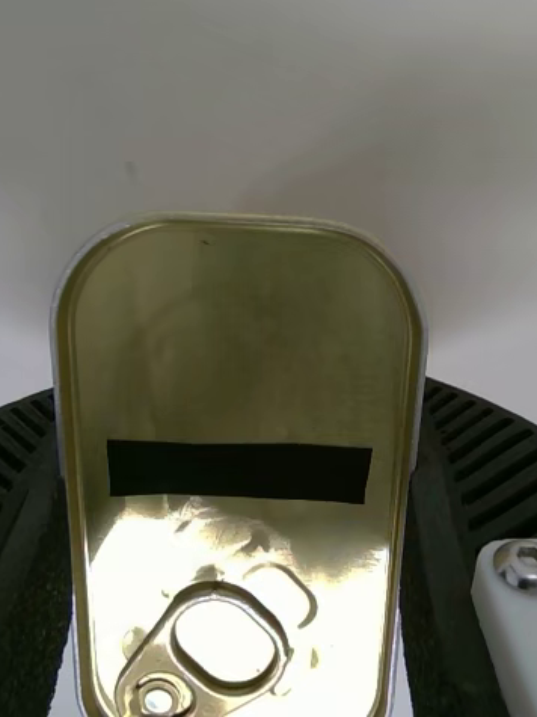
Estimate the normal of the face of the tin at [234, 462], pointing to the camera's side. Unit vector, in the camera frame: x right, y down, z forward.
[0.04, 0.18, -0.98]

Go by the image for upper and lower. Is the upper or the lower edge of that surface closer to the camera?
upper

